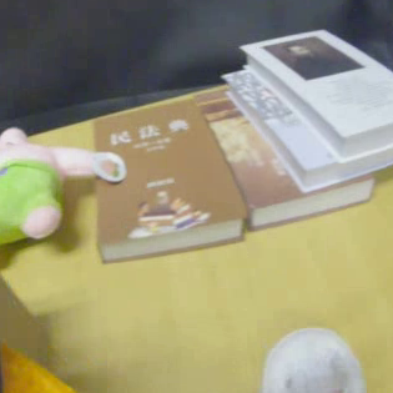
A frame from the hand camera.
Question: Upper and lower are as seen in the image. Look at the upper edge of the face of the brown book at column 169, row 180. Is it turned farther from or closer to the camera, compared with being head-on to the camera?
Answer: farther from the camera

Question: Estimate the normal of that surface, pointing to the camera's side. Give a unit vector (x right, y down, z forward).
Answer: x=-0.07, y=-0.70, z=-0.71

